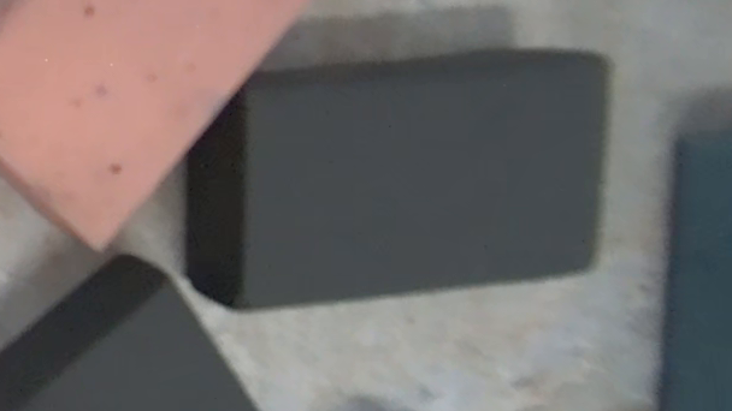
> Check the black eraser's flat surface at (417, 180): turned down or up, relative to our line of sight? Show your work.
Normal (right, down, forward): x=0.70, y=0.22, z=-0.68
Result: down
